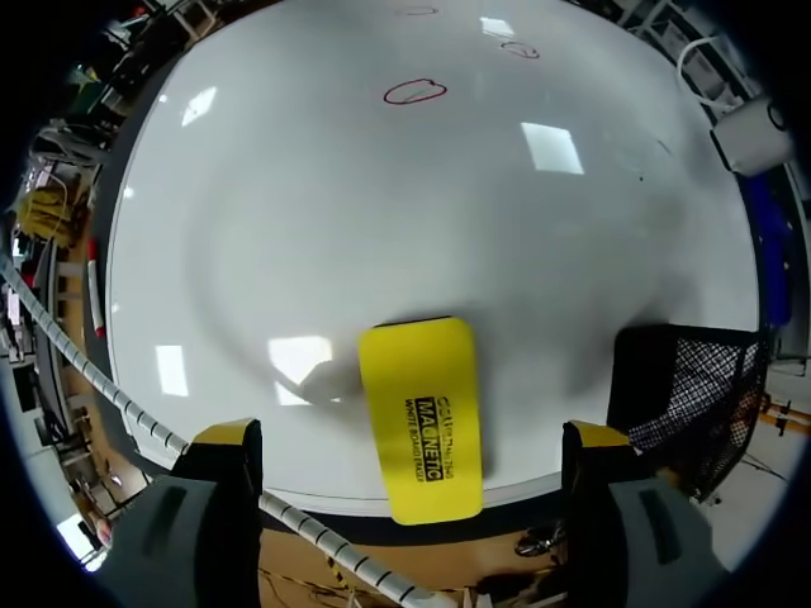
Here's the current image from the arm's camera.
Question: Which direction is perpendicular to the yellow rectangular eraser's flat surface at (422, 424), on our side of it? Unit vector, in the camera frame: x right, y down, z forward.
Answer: (-0.04, -0.04, -1.00)

